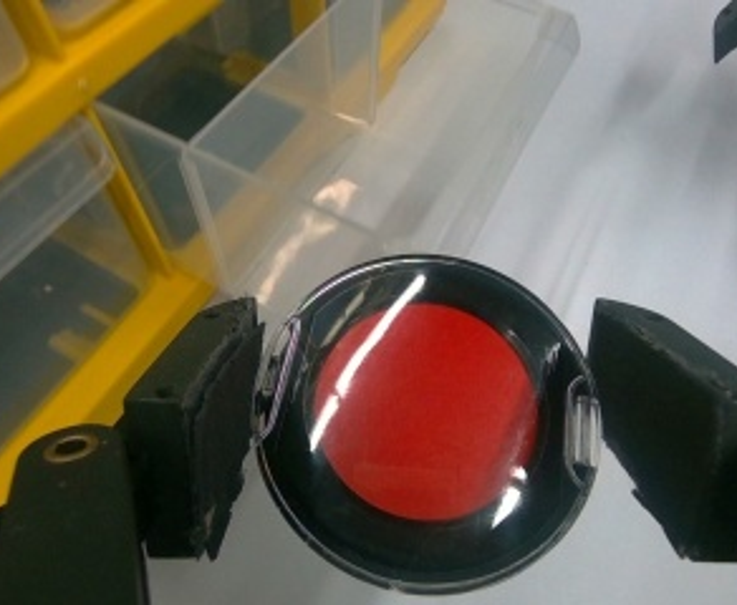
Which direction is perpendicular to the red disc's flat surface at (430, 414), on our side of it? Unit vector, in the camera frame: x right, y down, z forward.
(-0.01, -0.38, -0.93)
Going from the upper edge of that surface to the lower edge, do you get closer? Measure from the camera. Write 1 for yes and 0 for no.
1
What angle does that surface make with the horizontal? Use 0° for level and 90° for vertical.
10°
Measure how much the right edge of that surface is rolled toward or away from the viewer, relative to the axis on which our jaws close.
0°
